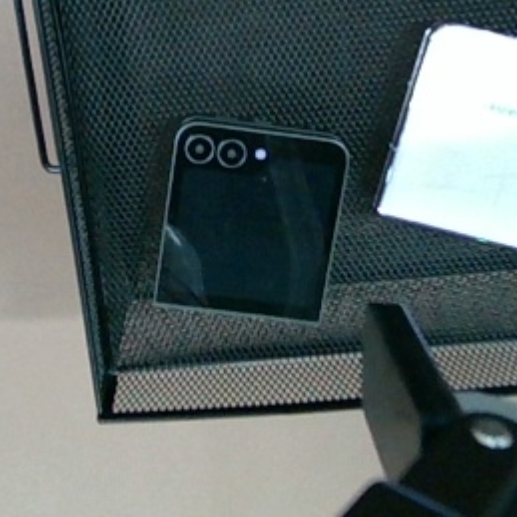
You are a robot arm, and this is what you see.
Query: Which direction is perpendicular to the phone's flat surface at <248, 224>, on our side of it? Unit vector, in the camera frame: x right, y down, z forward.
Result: (0.03, 0.45, -0.89)
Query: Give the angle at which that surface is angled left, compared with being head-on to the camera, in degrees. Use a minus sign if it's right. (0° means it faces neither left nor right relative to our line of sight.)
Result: -1
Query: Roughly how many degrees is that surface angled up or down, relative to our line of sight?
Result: 24° down
